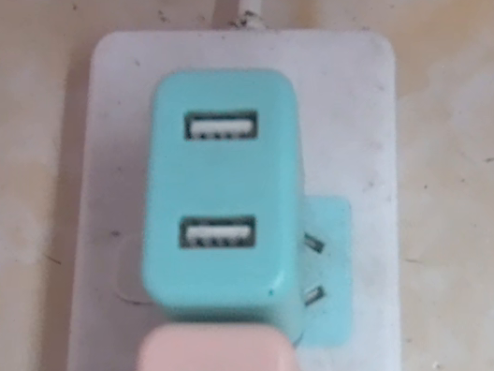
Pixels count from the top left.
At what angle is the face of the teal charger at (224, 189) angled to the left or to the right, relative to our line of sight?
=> To the left by 7°
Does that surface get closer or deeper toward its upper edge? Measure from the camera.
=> Deeper
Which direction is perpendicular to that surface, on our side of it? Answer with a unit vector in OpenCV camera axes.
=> [-0.07, -0.39, -0.92]
